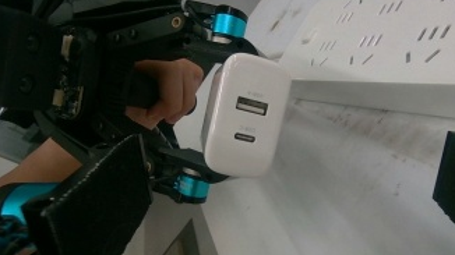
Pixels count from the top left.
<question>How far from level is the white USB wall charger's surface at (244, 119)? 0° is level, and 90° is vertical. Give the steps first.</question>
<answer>Normal (right, down, forward): [0.08, 0.04, -1.00]
Up: [-0.77, -0.51, -0.37]
Result: 73 degrees.</answer>
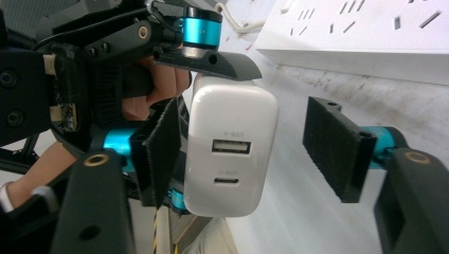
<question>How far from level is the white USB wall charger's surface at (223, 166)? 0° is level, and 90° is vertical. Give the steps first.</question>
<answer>Normal (right, down, forward): [0.04, 0.32, -0.95]
Up: [-0.81, -0.37, -0.46]
Result: 73 degrees.</answer>
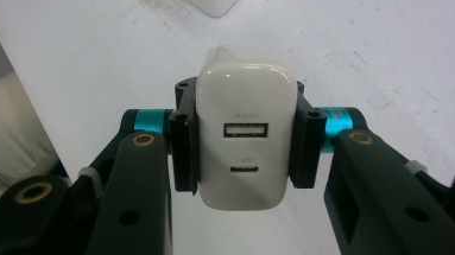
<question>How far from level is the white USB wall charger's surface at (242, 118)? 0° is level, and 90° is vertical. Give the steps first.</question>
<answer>Normal (right, down, forward): [-0.01, 0.44, -0.90]
Up: [-0.13, -0.21, -0.97]
Result: 39 degrees.</answer>
